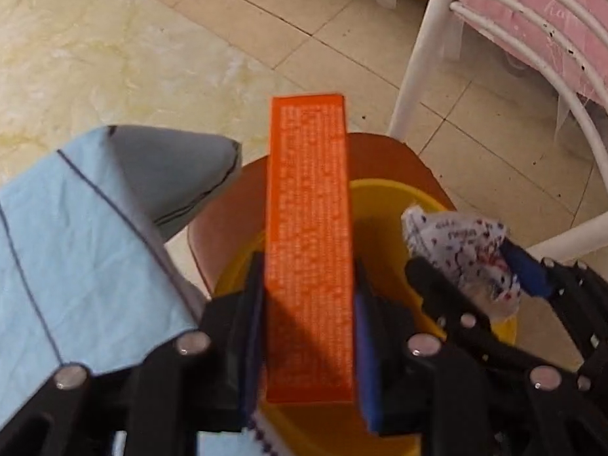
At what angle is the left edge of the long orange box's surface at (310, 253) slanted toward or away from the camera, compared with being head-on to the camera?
Away from the camera by 3°
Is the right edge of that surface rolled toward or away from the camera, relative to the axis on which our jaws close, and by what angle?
Toward the camera by 4°
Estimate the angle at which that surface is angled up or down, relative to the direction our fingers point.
Up by 37°
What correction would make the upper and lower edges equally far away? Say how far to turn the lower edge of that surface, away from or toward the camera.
Turn it away from the camera by 10°
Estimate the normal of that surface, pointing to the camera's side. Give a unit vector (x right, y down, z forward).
[-0.06, -0.24, -0.97]
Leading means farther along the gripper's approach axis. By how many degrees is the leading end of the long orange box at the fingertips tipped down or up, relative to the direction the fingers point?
Up by 53°
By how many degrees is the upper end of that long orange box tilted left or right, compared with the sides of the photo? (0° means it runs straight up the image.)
0°
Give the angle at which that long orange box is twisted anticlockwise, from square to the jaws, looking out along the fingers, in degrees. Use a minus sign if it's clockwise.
0
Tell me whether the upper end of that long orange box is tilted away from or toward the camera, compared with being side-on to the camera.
Away from the camera
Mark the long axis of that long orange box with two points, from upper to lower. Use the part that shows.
(309, 94) and (309, 403)
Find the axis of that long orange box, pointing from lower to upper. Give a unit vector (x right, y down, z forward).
[0.00, -0.97, 0.24]
